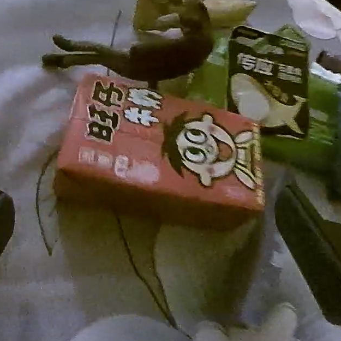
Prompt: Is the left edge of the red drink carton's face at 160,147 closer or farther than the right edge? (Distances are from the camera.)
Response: closer

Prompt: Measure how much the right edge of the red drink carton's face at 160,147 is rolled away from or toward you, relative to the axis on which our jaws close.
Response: 14° away

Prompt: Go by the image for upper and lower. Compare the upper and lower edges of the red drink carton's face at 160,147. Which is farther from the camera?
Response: upper

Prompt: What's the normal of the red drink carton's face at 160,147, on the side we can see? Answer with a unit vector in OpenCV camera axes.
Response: x=0.32, y=-0.43, z=-0.84

